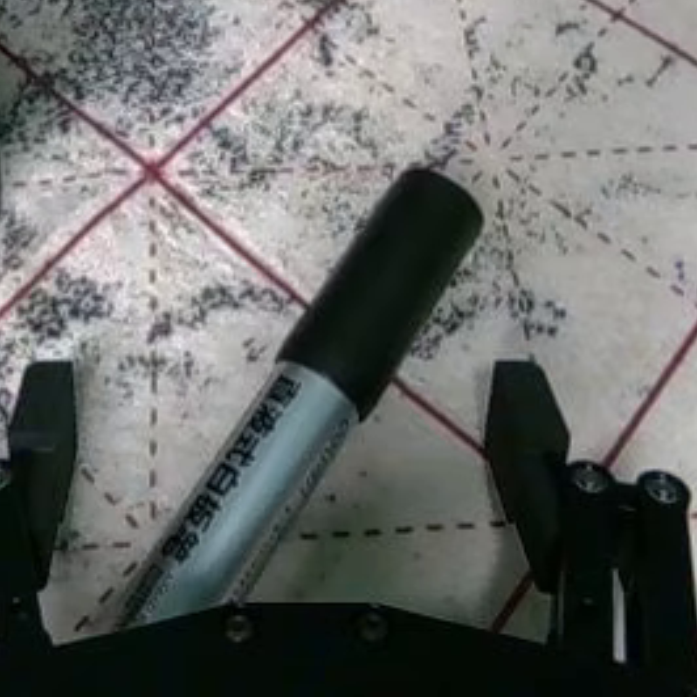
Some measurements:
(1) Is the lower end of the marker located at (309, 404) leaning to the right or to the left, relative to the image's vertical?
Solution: To the left
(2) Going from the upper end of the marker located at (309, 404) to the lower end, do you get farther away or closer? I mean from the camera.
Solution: Closer
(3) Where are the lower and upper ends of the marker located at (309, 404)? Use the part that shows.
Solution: (152, 652) and (449, 180)
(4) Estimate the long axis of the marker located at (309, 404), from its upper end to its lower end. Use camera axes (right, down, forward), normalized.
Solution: (-0.52, 0.80, -0.31)
